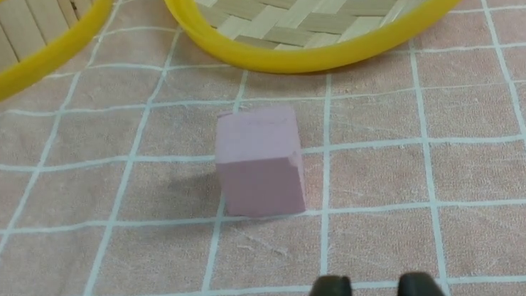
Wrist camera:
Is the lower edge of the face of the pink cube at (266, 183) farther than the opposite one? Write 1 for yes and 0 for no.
1

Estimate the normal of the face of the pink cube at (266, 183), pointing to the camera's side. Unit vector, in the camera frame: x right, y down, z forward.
(-0.05, 0.68, -0.73)

